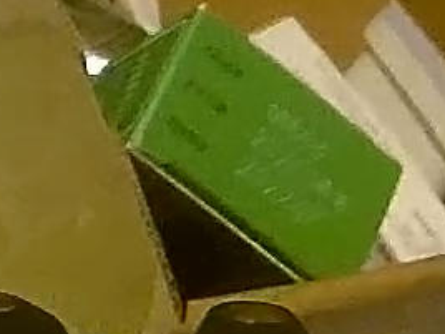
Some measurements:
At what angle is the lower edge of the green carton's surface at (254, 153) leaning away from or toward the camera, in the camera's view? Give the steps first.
Normal (right, down, forward): x=0.43, y=-0.23, z=-0.87
Result: toward the camera by 16°

